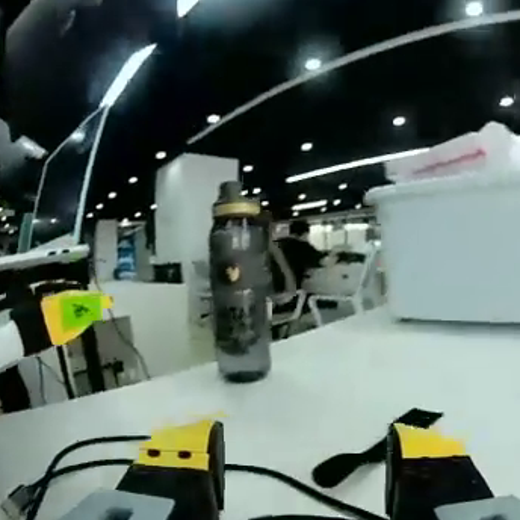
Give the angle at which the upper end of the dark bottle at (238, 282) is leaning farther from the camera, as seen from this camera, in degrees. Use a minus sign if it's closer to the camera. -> 0
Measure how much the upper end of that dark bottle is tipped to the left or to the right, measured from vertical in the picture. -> 1 degree left
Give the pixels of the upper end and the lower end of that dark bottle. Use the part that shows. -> (238, 181) and (244, 382)
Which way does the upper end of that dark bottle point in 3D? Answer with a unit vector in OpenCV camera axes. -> x=-0.02, y=-1.00, z=0.06
